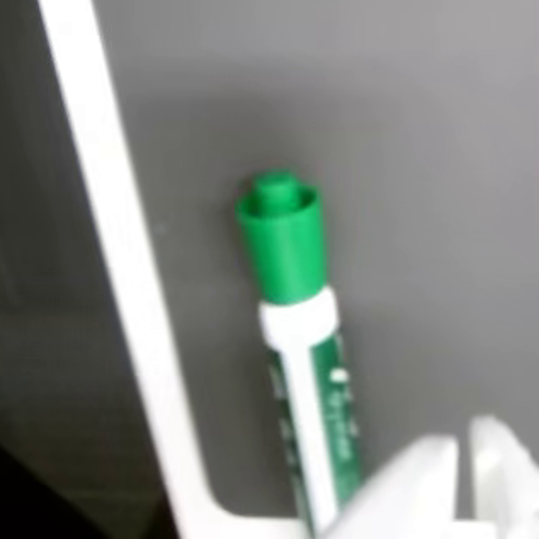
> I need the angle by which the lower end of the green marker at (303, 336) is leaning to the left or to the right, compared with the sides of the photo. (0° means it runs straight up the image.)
10 deg right
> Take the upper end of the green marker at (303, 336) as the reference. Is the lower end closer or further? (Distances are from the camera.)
further
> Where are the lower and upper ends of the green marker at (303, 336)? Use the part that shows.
(335, 529) and (275, 171)
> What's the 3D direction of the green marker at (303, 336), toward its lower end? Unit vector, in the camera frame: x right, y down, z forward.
x=0.18, y=0.87, z=0.46
